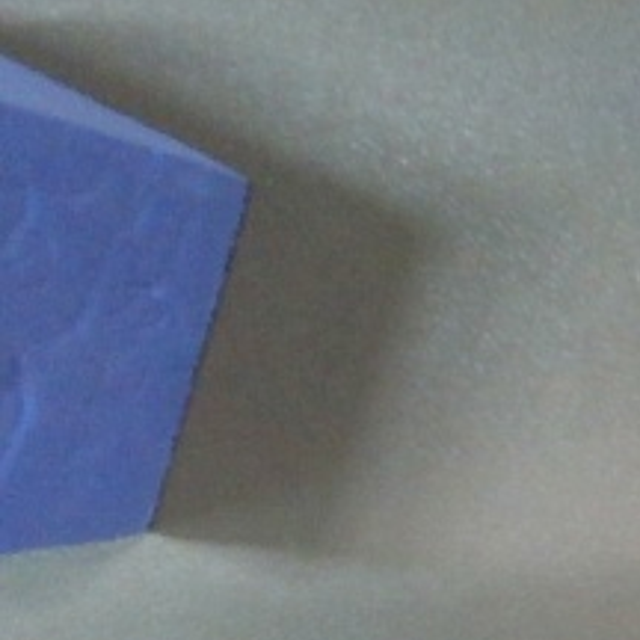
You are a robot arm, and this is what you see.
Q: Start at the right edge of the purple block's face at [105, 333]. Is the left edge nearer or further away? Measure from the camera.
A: nearer
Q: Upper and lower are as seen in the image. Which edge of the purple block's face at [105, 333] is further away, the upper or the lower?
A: lower
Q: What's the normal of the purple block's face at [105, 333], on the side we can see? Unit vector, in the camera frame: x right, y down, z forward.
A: [0.82, 0.34, -0.46]
